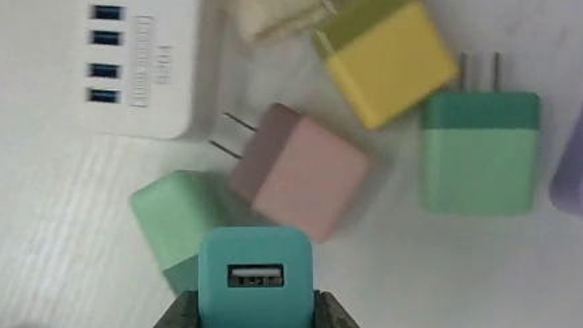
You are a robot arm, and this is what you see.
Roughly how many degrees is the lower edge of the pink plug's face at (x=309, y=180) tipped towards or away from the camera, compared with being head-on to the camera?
Away from the camera by 3 degrees.
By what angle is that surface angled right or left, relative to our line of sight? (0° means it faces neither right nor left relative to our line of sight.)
Right by 1 degree.
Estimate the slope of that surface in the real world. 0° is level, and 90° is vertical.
5 degrees.
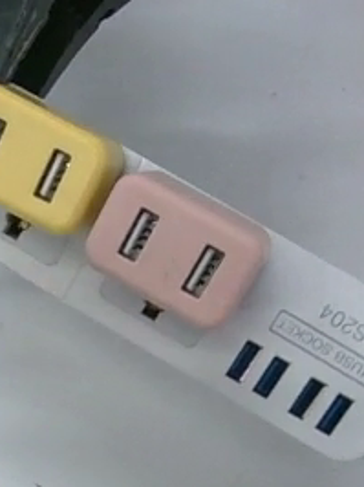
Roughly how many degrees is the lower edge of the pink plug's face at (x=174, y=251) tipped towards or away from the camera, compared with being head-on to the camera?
Away from the camera by 2 degrees.
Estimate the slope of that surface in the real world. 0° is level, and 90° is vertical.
34 degrees.
